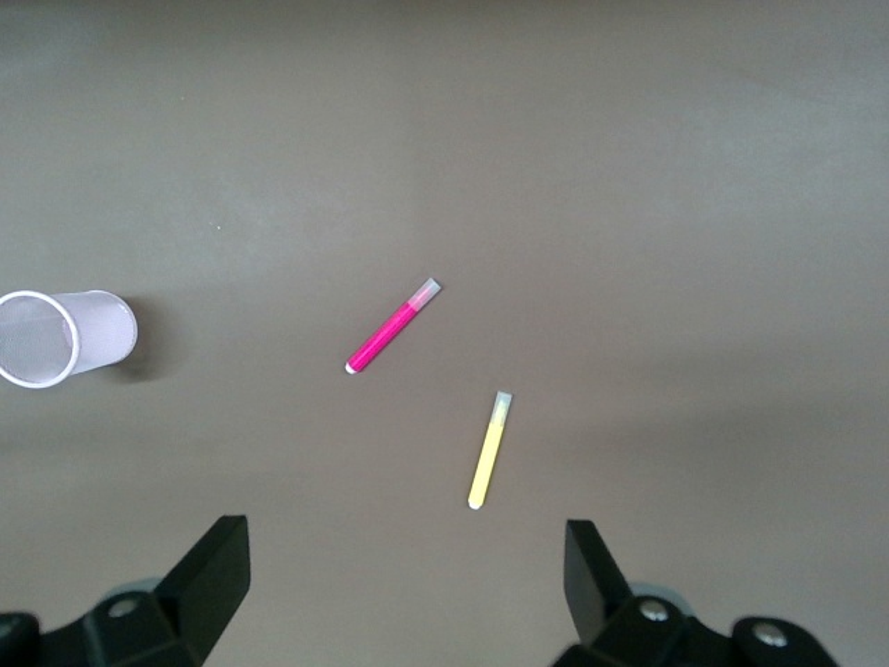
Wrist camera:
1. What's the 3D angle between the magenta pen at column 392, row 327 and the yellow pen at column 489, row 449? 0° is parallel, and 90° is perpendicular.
30 degrees
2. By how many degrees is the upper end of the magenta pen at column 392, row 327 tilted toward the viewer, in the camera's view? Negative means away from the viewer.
7
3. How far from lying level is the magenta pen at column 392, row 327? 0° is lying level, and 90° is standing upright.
2 degrees
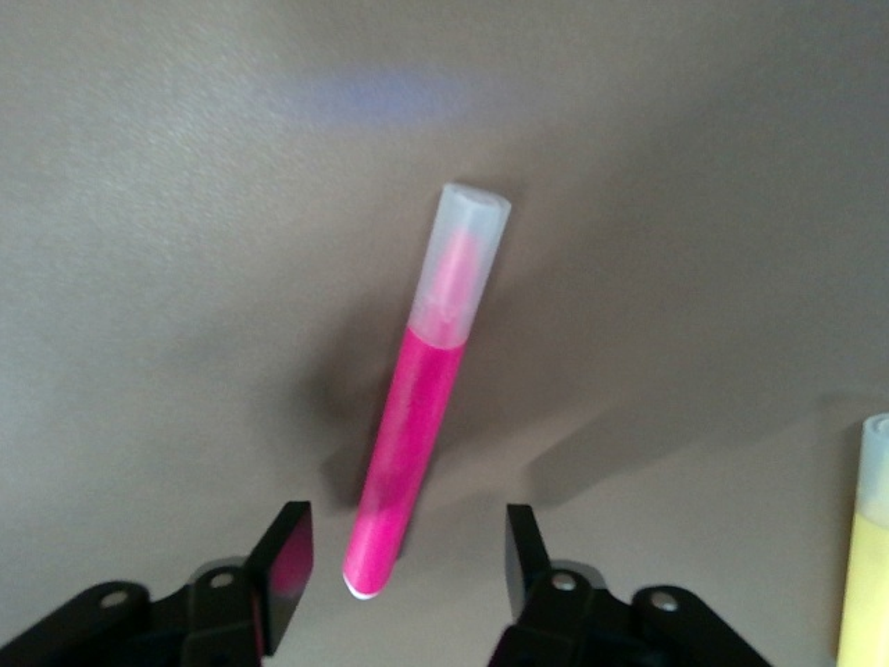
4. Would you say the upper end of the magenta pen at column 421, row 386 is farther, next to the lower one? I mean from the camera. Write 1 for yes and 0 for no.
0
